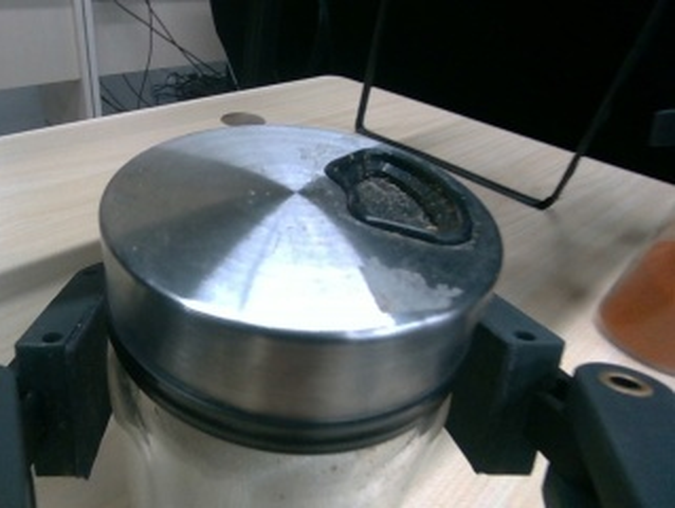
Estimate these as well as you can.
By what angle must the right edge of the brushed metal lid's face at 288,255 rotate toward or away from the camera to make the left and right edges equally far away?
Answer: turn it 11° toward the camera
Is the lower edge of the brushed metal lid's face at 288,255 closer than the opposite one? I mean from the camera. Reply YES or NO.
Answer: YES
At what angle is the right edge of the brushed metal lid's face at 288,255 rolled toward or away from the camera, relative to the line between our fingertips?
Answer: 2° away from the camera
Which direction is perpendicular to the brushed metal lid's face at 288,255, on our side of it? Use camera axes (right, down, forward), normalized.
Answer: x=0.19, y=-0.76, z=-0.62
